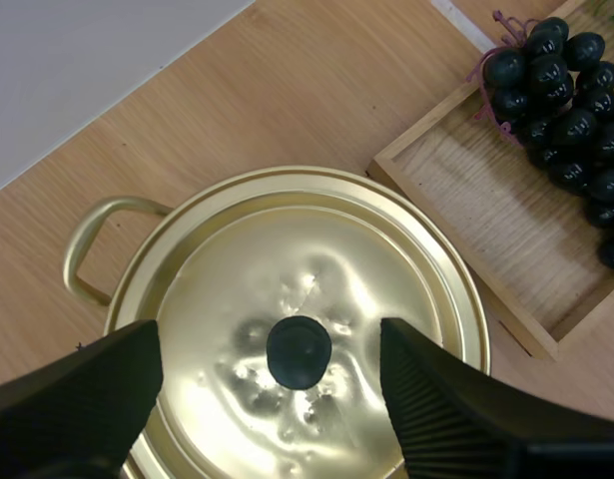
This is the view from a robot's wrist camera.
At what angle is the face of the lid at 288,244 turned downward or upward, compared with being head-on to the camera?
up by 10 degrees

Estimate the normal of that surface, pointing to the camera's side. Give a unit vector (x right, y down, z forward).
(0.02, -0.18, -0.98)

